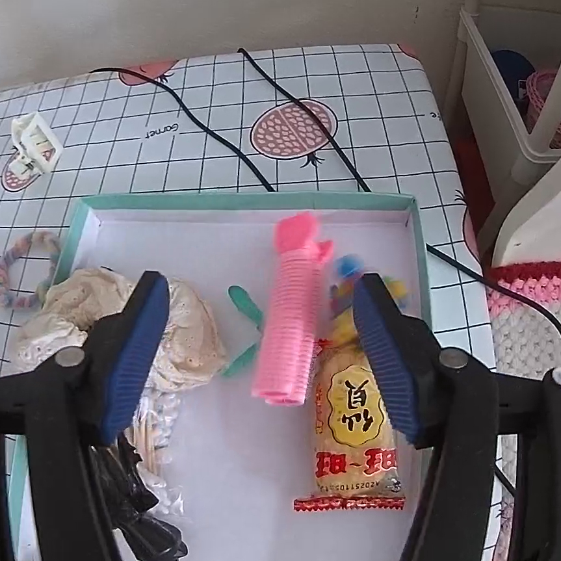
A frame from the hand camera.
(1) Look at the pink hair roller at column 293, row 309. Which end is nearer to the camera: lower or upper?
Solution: Lower.
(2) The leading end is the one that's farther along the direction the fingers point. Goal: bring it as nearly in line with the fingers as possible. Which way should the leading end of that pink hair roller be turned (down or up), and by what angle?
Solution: Turn it 31° down.
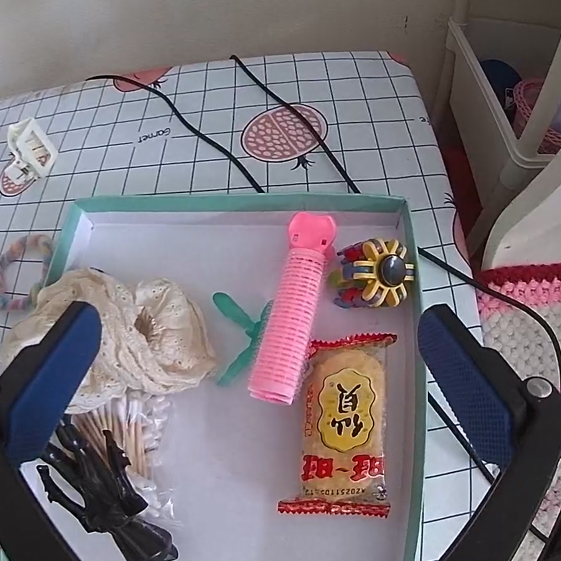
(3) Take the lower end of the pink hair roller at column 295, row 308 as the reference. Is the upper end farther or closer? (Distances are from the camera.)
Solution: Farther.
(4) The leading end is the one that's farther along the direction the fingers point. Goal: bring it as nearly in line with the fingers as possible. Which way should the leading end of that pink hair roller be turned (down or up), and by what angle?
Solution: Turn it 33° down.
